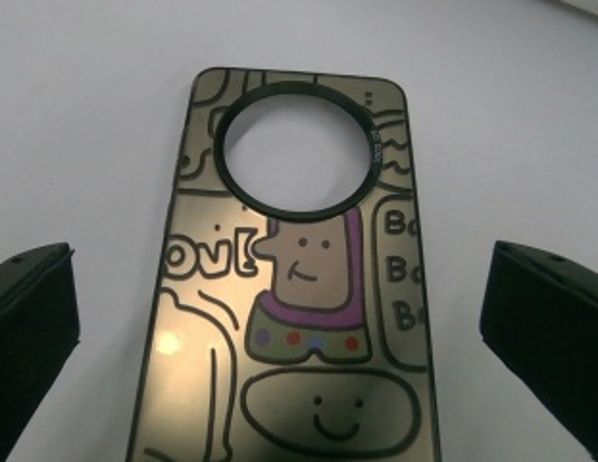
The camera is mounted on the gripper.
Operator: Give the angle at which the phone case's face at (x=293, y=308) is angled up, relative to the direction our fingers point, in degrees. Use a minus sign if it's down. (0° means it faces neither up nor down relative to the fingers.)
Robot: 41
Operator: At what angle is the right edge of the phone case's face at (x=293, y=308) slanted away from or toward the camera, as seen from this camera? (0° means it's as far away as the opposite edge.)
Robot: 7° away
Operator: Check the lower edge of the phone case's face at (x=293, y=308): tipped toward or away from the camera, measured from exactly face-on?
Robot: toward
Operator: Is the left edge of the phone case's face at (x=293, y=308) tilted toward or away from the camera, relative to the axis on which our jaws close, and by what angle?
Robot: 0°
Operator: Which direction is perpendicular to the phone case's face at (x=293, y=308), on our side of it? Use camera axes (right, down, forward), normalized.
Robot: [0.13, -0.41, -0.90]
